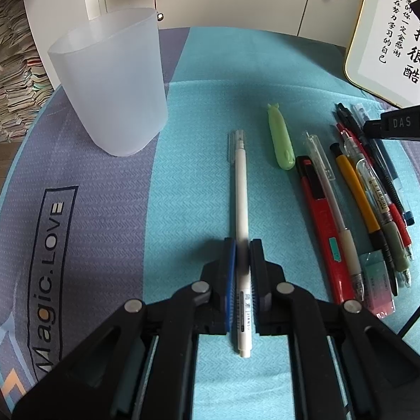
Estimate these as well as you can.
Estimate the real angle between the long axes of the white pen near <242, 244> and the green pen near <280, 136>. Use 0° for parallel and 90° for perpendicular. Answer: 3 degrees
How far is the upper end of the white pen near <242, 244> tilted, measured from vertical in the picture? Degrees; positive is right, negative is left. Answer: -2
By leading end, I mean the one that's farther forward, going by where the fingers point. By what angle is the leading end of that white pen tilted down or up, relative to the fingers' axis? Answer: up by 47 degrees
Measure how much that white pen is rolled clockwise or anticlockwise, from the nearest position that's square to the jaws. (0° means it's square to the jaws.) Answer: anticlockwise by 2 degrees
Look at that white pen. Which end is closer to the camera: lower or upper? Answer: lower
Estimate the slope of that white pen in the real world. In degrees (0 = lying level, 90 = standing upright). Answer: 0 degrees
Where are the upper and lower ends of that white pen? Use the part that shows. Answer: <239, 129> and <246, 357>
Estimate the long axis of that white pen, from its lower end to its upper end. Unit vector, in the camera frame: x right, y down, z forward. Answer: (0.04, -0.92, 0.39)
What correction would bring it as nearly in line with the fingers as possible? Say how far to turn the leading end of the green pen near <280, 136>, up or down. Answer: turn it down by 45 degrees
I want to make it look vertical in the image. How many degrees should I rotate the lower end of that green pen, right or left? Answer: turn it left by 14 degrees
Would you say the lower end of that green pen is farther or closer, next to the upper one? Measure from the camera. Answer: closer
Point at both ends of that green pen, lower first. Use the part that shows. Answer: <288, 170> and <271, 103>
